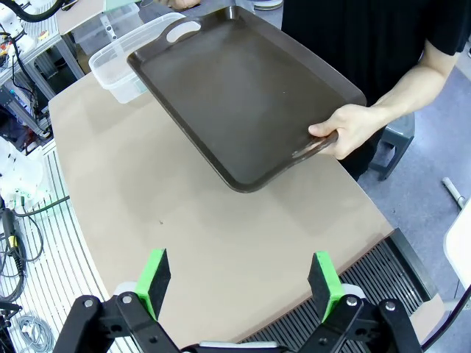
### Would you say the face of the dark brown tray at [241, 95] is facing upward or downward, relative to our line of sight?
up

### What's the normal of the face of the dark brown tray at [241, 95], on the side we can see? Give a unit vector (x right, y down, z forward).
x=-0.05, y=-0.37, z=-0.93

